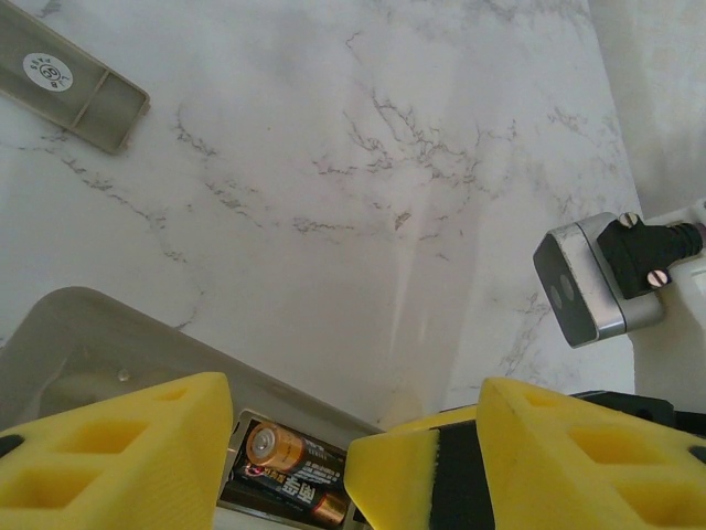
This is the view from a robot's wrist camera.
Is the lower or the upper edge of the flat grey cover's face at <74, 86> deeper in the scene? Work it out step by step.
Normal (right, down, forward): x=0.66, y=-0.16, z=-0.73
Result: Upper.
